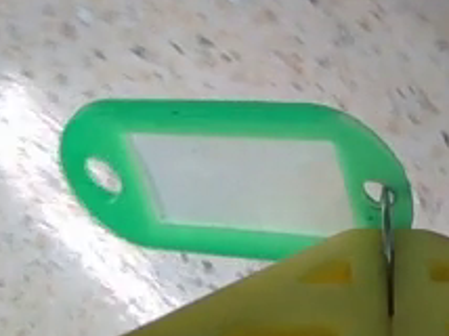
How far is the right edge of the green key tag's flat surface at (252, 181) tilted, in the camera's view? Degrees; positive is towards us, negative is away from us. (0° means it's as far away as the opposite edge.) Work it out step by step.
Normal (right, down, forward): (-0.35, 0.52, -0.78)
Result: 22
